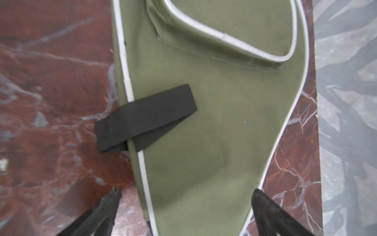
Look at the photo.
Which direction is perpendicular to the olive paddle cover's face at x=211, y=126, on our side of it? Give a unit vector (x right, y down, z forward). [0.43, 0.08, -0.90]
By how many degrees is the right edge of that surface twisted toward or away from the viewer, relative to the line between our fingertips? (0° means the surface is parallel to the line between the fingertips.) 24 degrees away from the viewer
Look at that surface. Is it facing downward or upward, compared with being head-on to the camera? downward
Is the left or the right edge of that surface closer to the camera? the left edge
